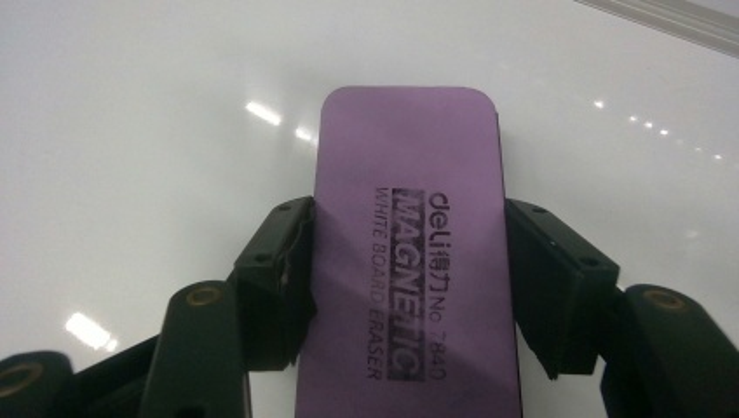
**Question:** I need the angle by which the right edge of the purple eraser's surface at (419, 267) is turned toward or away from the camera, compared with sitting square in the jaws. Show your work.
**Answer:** Normal (right, down, forward): [-0.05, -0.29, -0.96]
Line between the fingertips: [1.00, 0.01, 0.01]
Result: toward by 3°

